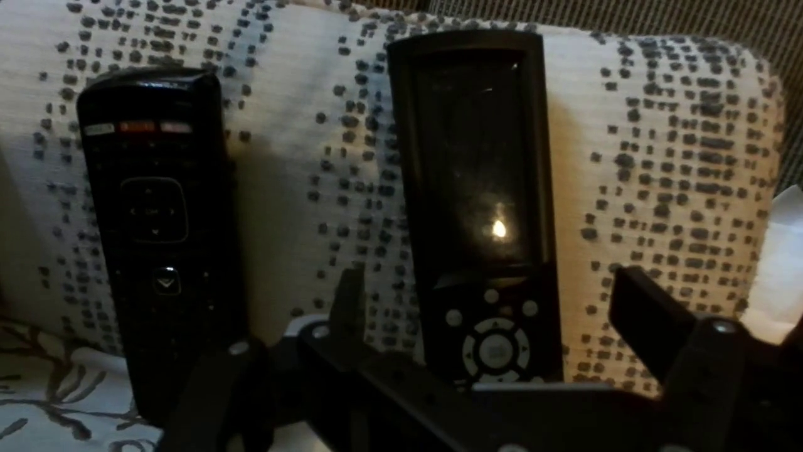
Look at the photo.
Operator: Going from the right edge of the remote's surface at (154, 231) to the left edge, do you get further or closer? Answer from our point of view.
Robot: further
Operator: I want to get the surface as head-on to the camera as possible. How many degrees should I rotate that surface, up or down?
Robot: turn it up by 18°
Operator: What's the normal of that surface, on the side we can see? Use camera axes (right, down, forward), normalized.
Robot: x=-0.09, y=0.25, z=-0.96
